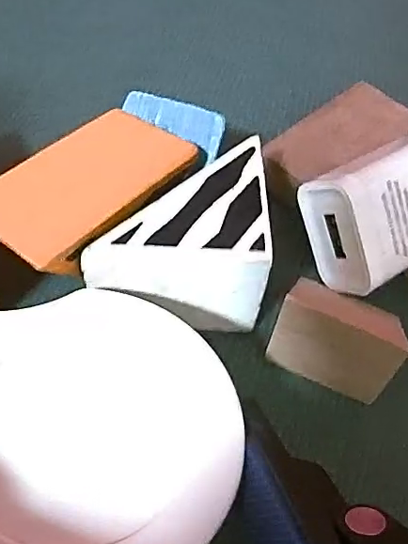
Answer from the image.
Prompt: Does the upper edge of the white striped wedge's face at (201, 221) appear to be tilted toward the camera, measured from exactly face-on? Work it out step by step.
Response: Normal (right, down, forward): x=0.07, y=-0.59, z=-0.81
Result: No

